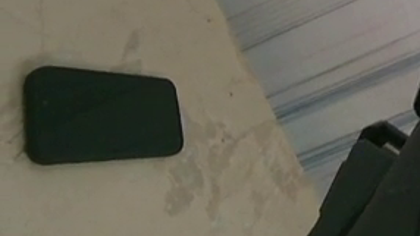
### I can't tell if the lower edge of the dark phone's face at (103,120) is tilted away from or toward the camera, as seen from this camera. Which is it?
toward

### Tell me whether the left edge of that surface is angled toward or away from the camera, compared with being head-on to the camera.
toward

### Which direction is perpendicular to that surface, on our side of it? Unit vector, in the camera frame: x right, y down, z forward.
x=0.77, y=-0.26, z=-0.59

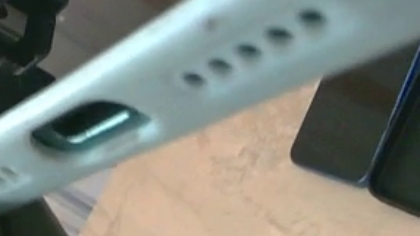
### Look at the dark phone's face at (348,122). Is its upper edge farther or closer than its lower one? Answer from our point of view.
farther

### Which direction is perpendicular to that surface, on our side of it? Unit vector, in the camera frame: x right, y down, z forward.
x=-0.75, y=-0.42, z=-0.51

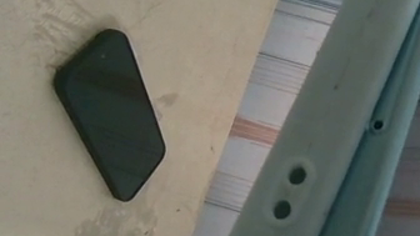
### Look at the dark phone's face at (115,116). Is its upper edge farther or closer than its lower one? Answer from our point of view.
closer

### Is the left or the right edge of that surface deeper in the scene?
right

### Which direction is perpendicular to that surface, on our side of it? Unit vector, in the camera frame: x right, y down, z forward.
x=0.85, y=0.27, z=-0.45

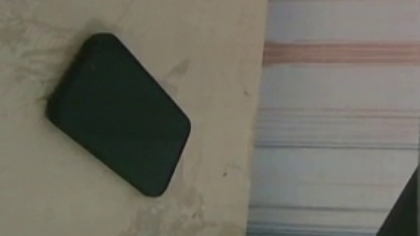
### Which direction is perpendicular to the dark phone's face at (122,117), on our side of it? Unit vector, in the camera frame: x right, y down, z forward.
x=0.85, y=0.09, z=-0.52

